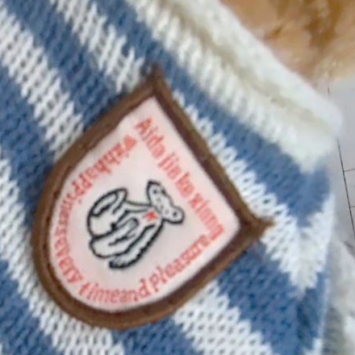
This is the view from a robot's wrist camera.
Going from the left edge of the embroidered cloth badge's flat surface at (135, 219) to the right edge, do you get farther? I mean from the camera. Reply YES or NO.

YES

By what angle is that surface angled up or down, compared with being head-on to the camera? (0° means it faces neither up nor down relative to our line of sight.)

5 deg up.

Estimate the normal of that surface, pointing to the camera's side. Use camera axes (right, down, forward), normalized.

x=0.36, y=-0.14, z=-0.92

